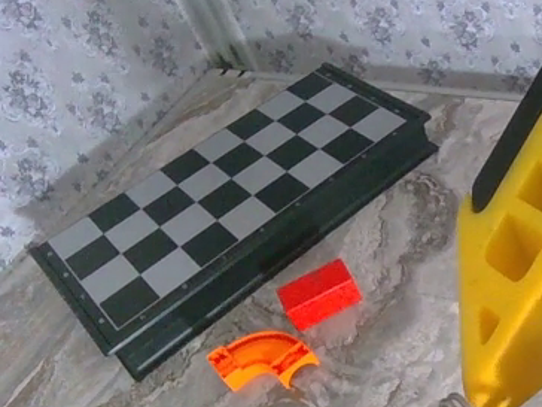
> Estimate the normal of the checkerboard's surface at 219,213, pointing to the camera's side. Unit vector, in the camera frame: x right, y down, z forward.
x=-0.37, y=-0.70, z=-0.61
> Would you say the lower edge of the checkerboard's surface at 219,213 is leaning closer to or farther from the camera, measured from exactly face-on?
Closer
